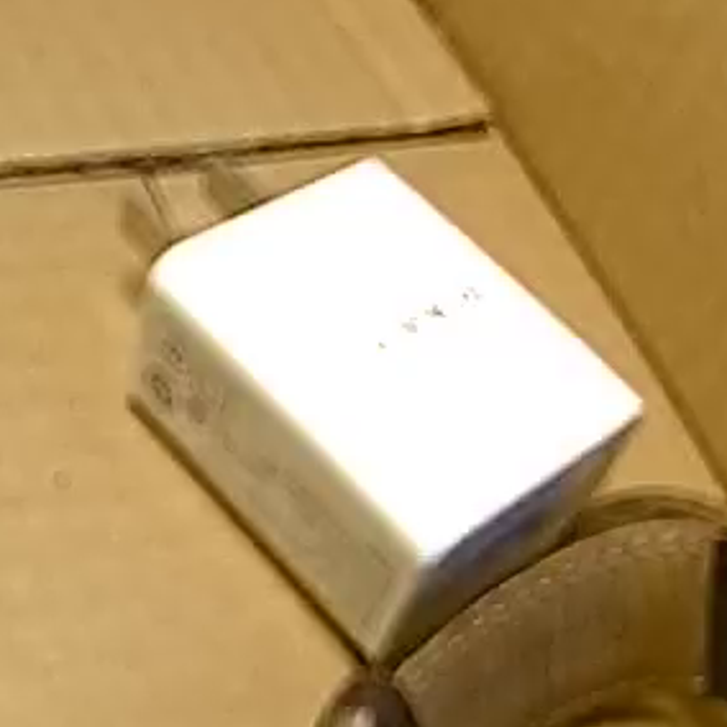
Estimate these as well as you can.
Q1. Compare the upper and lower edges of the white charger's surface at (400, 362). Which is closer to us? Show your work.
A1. Normal (right, down, forward): (0.22, -0.66, -0.72)
Result: lower

